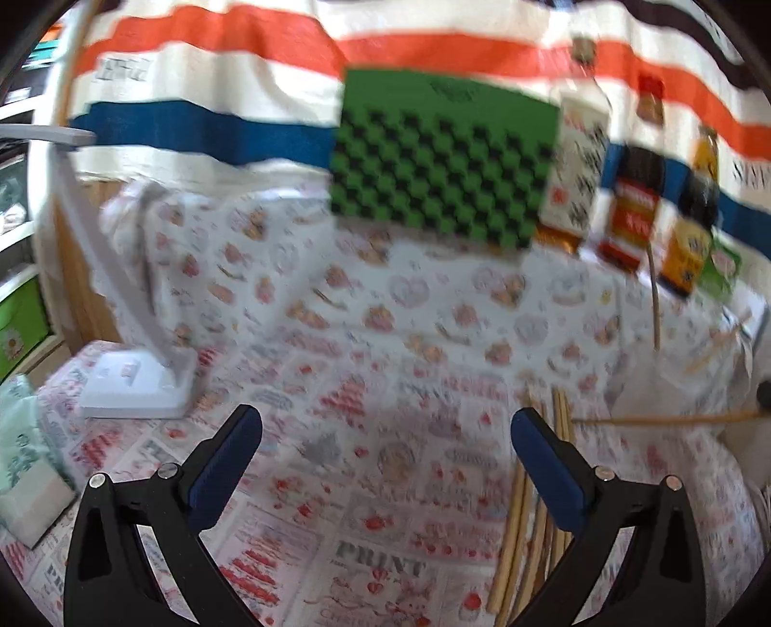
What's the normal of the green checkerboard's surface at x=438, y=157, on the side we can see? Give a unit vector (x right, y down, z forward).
[-0.19, 0.50, -0.85]
